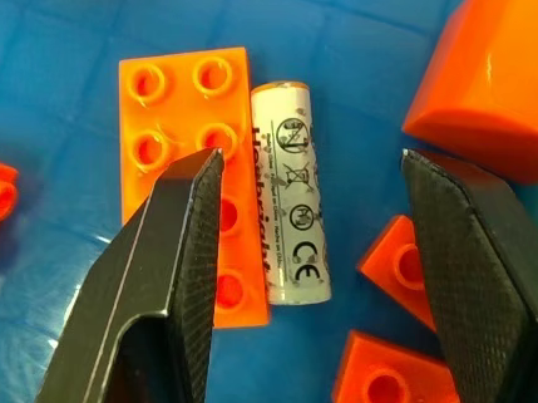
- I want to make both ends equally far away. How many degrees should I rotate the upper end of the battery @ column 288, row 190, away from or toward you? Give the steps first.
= Ends: upper column 282, row 81; lower column 295, row 305
Axis, lower to upper (right, down, forward): [-0.04, -1.00, 0.07]
Result: turn it toward me by 5 degrees
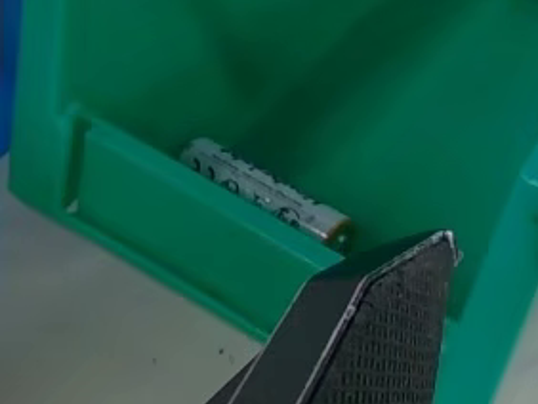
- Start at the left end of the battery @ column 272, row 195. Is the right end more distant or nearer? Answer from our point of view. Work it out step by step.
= Ends: right column 352, row 239; left column 186, row 146
Axis, left to right (right, down, forward): [0.73, 0.45, -0.52]
Result: nearer
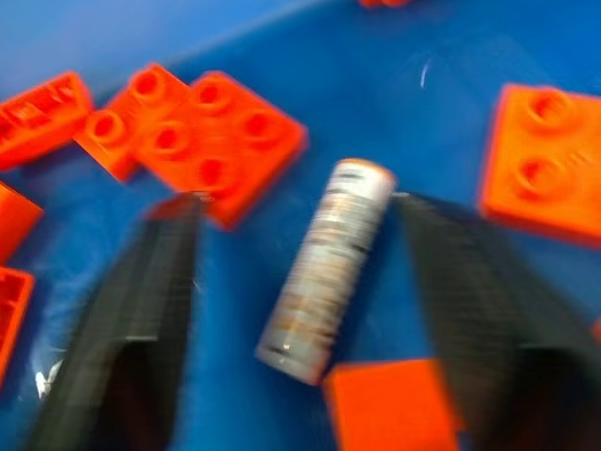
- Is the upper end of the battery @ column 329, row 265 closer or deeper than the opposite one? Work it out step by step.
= Ends: upper column 370, row 162; lower column 286, row 373
Axis, lower to upper (right, down, forward): [0.38, -0.88, 0.27]
Result: deeper
